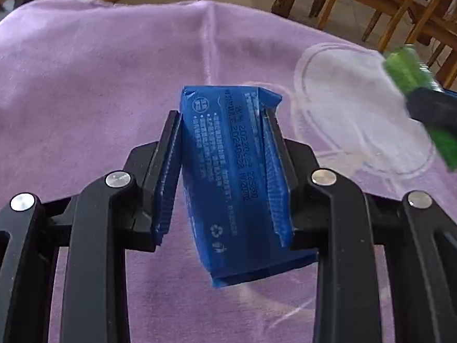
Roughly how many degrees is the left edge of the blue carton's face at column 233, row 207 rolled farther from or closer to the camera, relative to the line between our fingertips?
Closer by 1°.

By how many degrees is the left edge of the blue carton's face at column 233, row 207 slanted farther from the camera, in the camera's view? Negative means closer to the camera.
-4

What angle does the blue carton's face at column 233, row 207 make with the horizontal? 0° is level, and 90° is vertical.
27°.

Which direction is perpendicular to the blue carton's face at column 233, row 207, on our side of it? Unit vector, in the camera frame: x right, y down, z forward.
(0.05, -0.14, -0.99)

